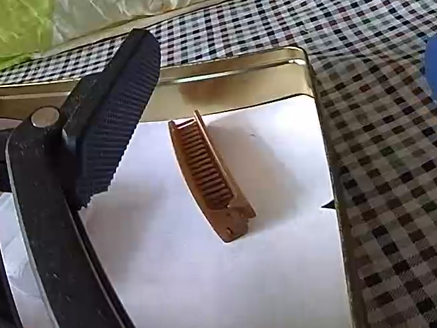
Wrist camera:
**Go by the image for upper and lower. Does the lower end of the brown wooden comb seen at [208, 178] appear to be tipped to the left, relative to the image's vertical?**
nope

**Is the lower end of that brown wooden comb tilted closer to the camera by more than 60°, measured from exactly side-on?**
nope

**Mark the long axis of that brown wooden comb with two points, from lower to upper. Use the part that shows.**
[241, 236] and [179, 117]

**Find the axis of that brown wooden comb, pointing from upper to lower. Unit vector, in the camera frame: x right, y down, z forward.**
x=0.32, y=0.61, z=-0.72

